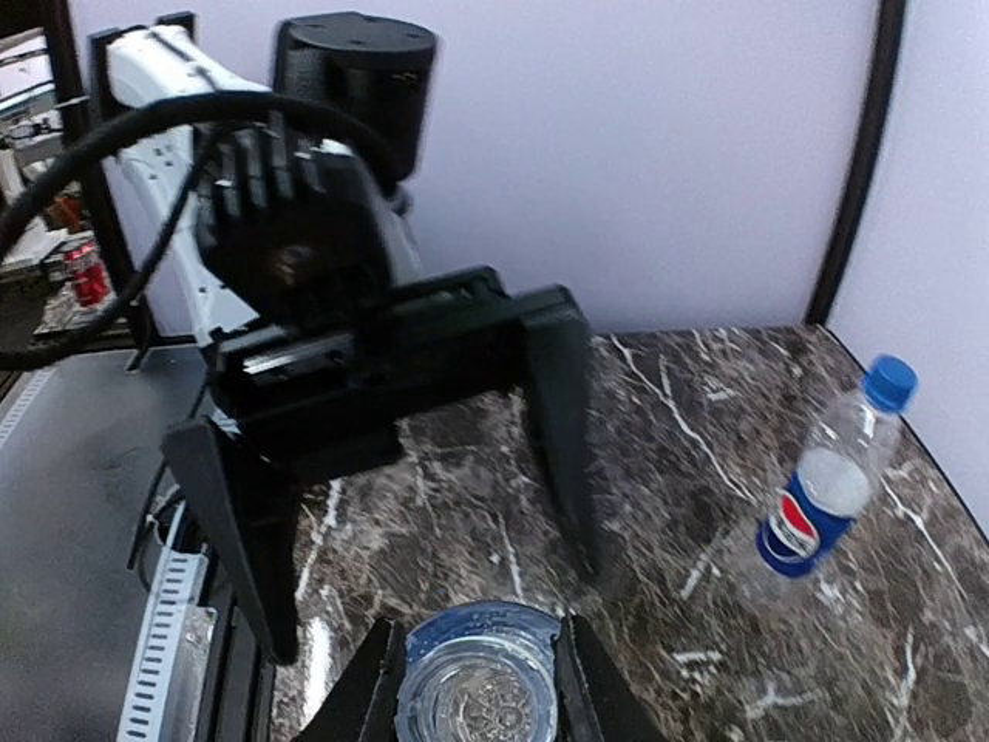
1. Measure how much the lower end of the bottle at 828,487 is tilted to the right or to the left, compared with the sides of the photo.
32 degrees to the left
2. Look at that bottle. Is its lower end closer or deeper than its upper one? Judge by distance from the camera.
deeper
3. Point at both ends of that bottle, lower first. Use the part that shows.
744,605 and 899,359
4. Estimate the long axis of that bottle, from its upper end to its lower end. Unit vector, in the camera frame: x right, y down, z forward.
[-0.08, 0.82, 0.57]
